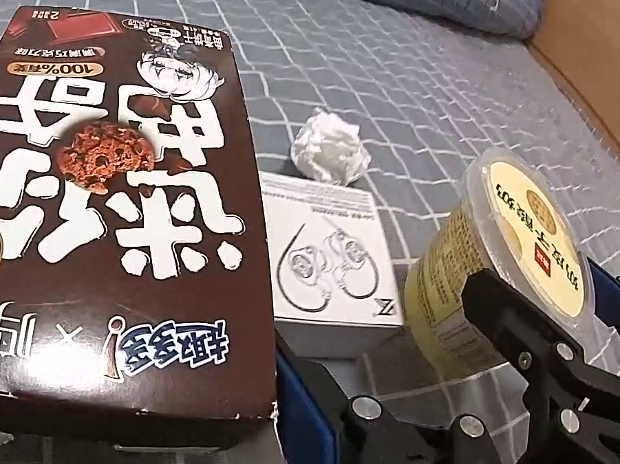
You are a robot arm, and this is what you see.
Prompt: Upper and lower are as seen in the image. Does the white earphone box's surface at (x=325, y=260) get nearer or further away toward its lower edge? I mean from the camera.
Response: nearer

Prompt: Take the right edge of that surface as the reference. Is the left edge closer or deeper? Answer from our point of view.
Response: closer

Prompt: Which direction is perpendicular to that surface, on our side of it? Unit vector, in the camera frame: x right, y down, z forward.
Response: [0.44, -0.55, -0.70]

